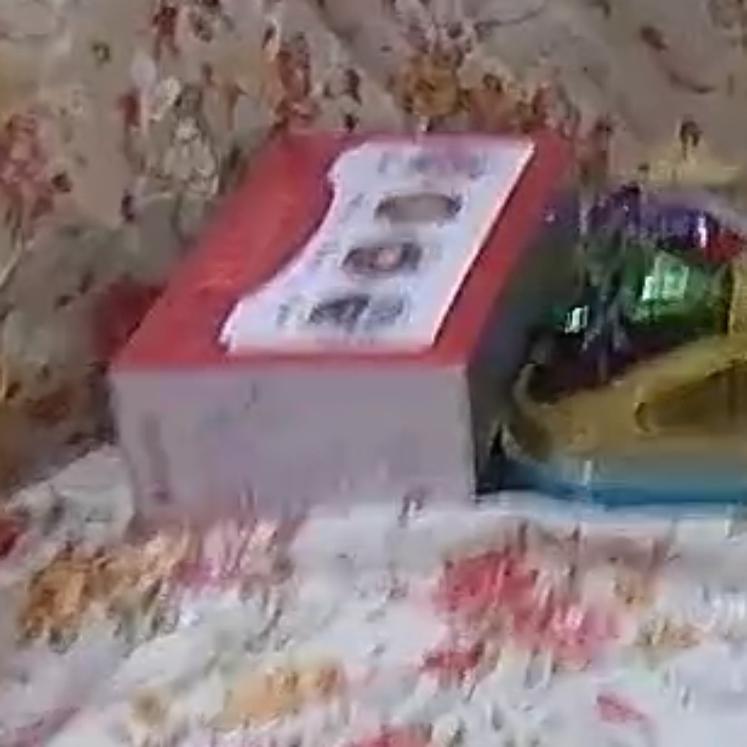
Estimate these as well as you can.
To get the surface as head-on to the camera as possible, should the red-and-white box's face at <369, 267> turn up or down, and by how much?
Turn it 61° down
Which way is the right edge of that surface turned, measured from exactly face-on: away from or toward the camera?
Toward
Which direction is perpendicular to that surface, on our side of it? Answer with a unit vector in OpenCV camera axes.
x=-0.10, y=-0.84, z=-0.53
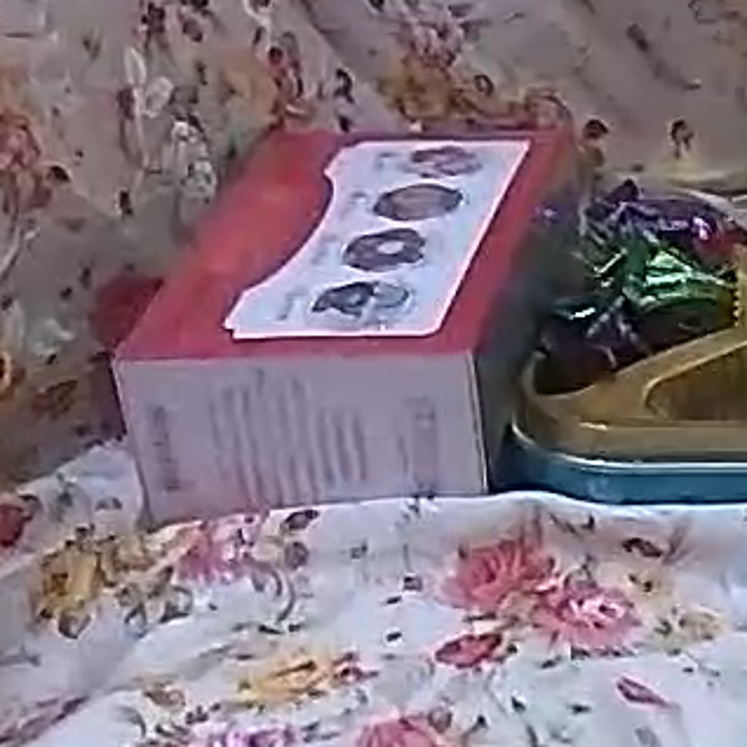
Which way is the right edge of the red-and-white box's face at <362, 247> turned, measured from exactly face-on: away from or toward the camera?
Toward
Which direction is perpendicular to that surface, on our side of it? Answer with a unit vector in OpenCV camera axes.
x=-0.13, y=-0.85, z=-0.51
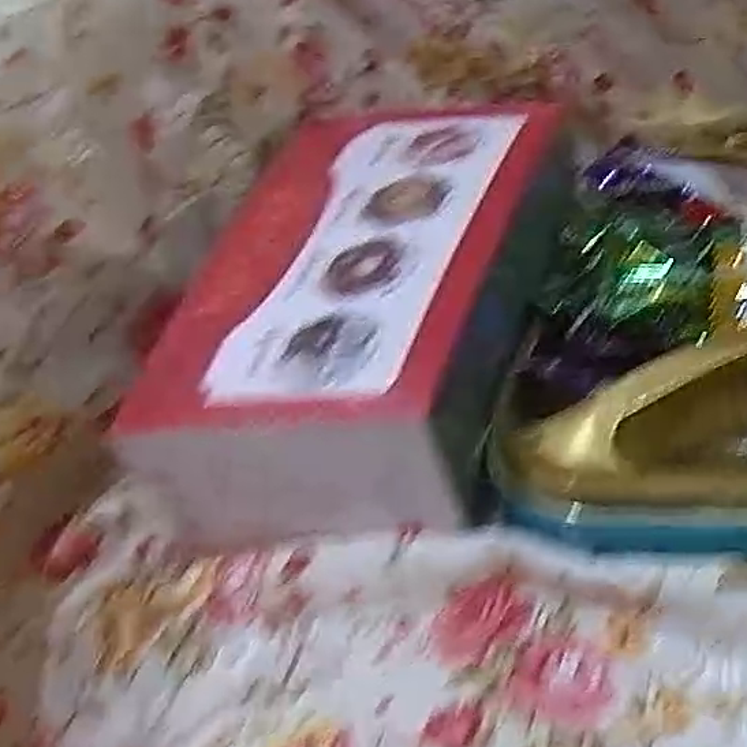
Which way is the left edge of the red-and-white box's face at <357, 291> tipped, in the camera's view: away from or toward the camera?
Away
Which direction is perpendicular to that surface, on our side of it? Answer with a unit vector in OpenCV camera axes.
x=-0.29, y=-0.70, z=-0.66
